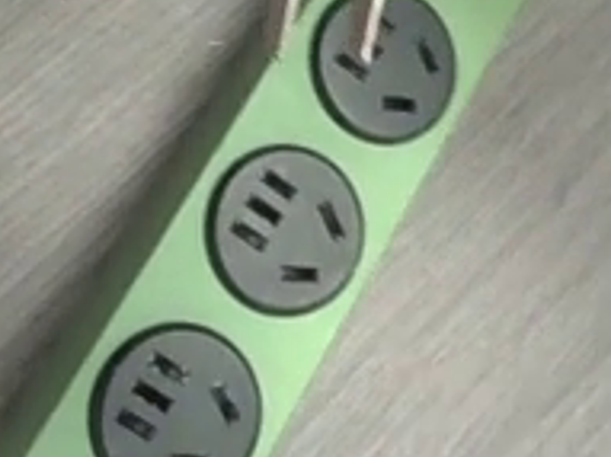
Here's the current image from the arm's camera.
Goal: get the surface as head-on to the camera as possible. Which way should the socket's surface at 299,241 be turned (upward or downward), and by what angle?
turn it 3 degrees downward
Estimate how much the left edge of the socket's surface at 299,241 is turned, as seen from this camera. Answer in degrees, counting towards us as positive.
23
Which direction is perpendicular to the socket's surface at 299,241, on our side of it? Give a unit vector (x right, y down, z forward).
[0.40, -0.06, -0.91]
